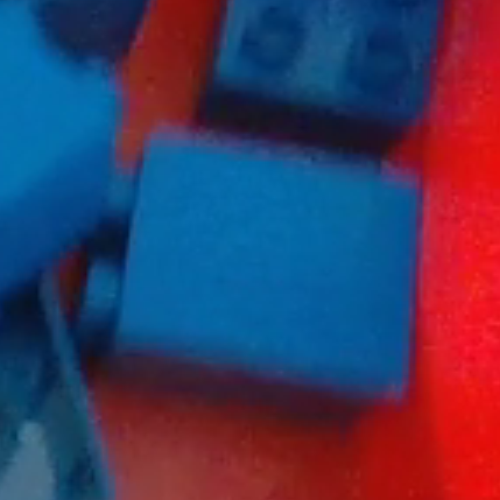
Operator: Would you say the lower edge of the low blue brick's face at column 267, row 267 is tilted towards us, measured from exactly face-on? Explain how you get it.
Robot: Normal (right, down, forward): x=0.23, y=-0.30, z=-0.92
Result: Yep.
